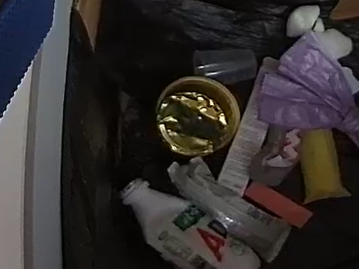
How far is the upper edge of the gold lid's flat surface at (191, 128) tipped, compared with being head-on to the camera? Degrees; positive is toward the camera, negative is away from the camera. 18
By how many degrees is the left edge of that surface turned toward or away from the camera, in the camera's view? Away from the camera by 13°
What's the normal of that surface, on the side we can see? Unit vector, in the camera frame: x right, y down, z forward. x=-0.23, y=0.32, z=-0.92
